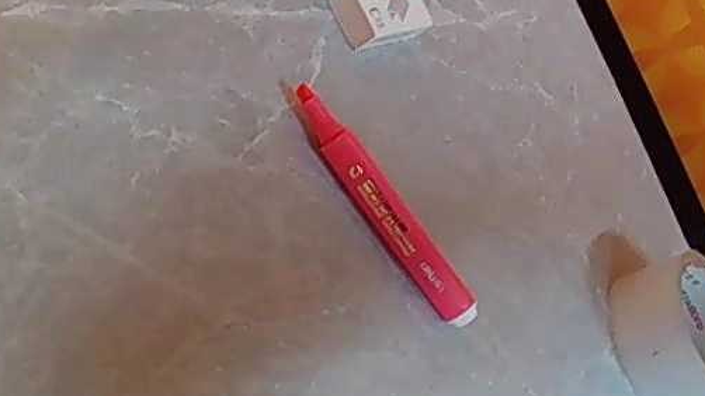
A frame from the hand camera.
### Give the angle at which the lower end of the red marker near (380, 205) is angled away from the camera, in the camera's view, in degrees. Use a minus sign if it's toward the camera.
8

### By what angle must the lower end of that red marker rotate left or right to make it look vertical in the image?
turn it 36° left

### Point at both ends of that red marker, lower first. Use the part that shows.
(467, 323) and (295, 87)

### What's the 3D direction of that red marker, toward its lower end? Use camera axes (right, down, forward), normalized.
[0.59, 0.80, 0.11]

